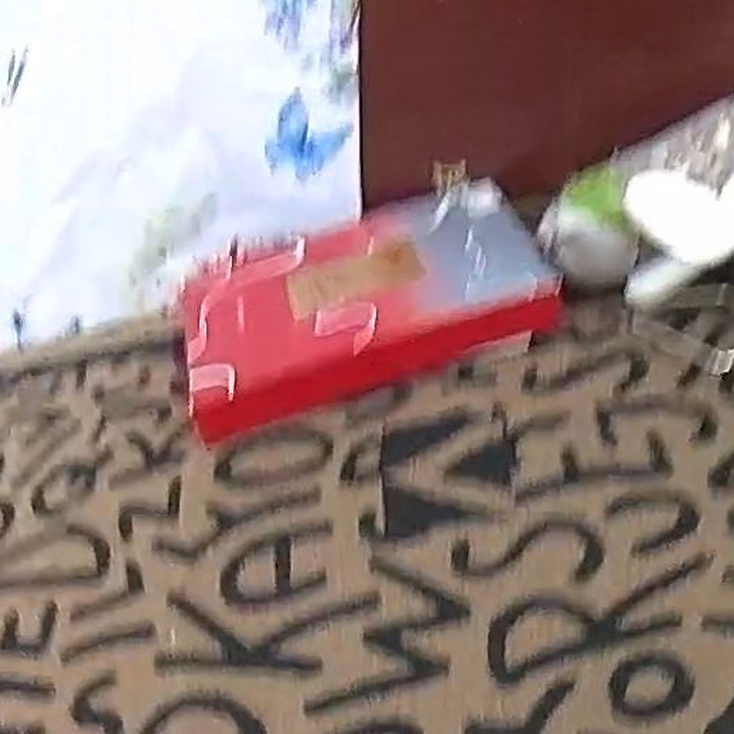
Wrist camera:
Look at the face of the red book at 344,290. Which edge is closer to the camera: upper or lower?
lower
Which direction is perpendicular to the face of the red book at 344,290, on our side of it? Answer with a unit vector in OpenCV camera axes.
(-0.23, -0.81, -0.53)
